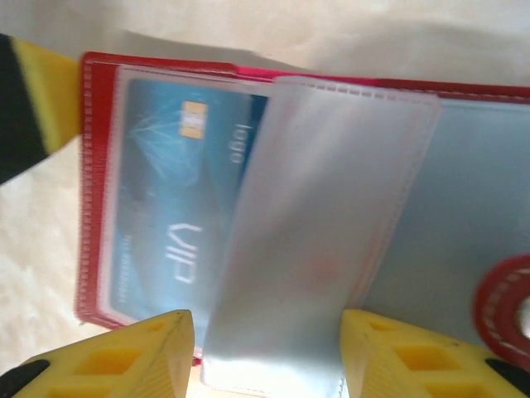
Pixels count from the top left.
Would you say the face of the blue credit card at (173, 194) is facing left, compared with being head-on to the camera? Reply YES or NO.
YES

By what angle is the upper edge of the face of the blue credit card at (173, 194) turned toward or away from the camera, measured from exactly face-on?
toward by 7 degrees

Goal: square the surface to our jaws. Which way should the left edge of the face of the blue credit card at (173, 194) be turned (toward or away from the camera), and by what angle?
turn it toward the camera by 21 degrees

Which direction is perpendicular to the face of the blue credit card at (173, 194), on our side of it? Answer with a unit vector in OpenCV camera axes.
(-0.35, 0.11, -0.93)

